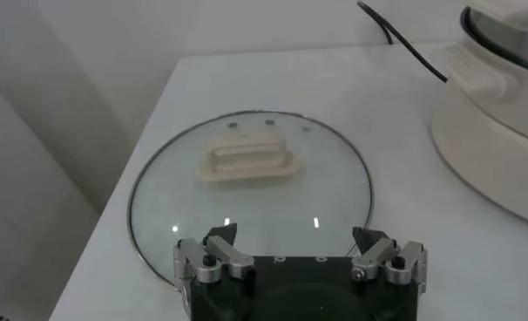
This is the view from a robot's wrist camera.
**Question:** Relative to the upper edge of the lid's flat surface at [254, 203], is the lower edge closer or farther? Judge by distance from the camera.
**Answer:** Closer.

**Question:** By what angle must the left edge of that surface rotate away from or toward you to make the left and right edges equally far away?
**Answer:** Turn it 7° toward me.

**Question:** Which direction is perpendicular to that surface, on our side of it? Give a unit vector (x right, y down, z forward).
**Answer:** x=-0.07, y=-0.70, z=-0.71

